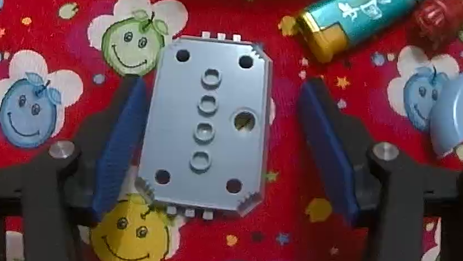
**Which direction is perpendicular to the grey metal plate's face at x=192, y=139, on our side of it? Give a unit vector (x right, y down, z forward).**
x=0.02, y=-0.19, z=-0.98

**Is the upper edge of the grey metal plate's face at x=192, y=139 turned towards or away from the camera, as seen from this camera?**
away

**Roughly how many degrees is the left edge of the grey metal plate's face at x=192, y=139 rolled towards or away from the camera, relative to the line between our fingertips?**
away by 1°

